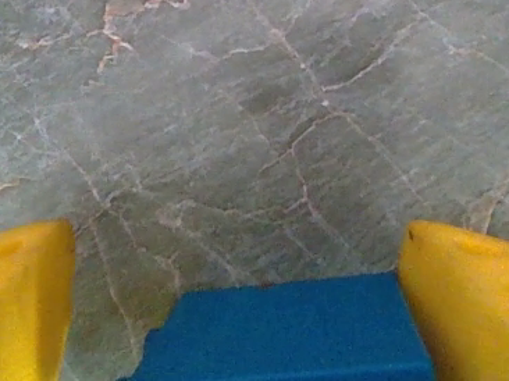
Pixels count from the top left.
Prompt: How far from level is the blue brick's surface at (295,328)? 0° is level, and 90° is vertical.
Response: 90°

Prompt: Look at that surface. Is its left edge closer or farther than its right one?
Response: farther

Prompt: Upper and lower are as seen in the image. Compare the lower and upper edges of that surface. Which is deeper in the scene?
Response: upper

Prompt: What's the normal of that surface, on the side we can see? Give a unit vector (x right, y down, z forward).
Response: (-0.12, -0.98, -0.18)

